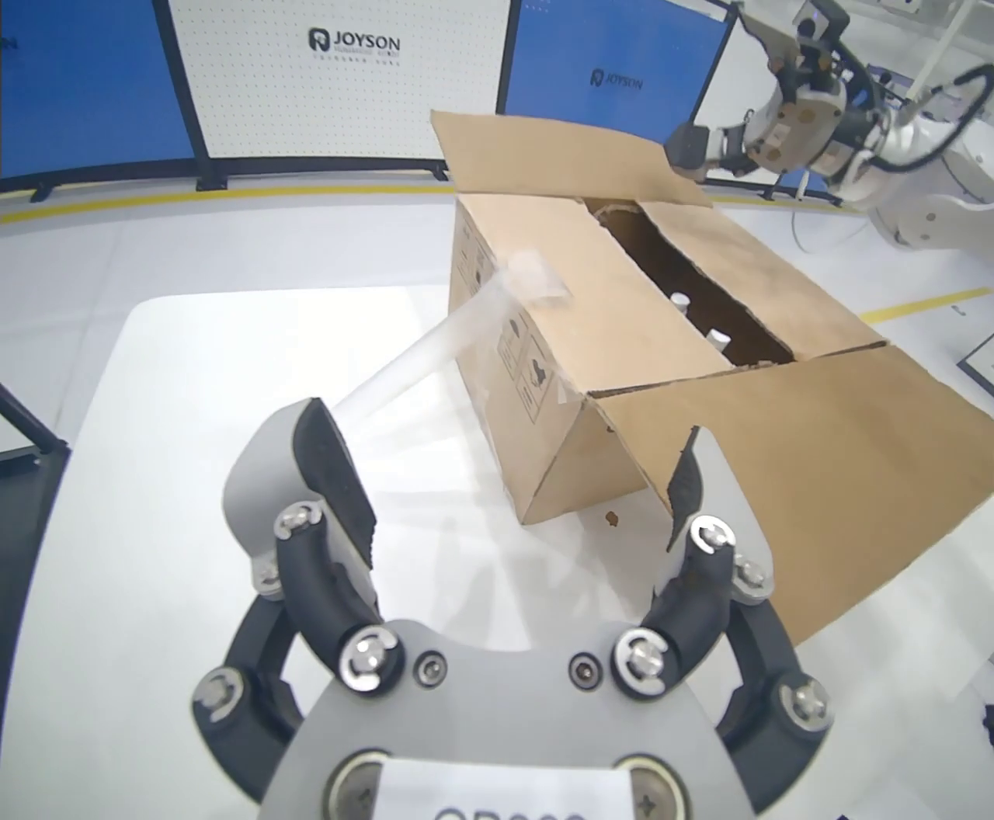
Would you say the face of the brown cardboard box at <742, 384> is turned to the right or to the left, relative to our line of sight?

right

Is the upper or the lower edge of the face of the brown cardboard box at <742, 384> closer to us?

lower

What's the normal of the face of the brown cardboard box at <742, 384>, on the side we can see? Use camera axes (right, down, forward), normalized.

[0.15, -0.64, -0.76]

